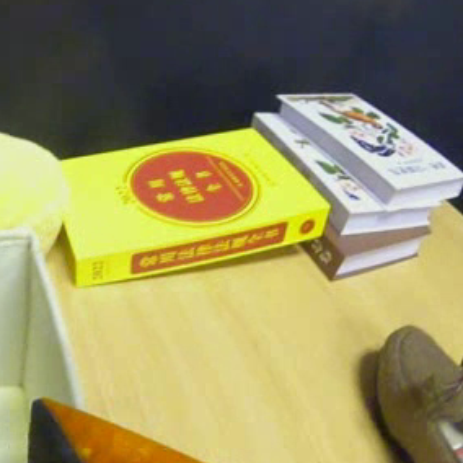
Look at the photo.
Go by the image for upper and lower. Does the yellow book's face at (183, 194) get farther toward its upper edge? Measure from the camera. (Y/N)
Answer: Y
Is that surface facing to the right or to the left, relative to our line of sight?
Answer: Right.
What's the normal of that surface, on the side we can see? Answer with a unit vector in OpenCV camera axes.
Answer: [0.17, -0.73, -0.67]
